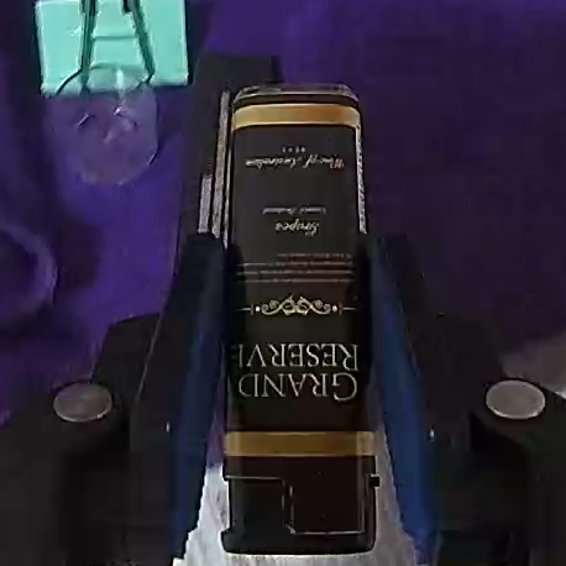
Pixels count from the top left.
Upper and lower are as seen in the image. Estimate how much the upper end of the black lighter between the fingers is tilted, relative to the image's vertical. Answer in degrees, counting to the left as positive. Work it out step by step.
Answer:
Ends: upper (300, 86); lower (298, 554)
Result: 0
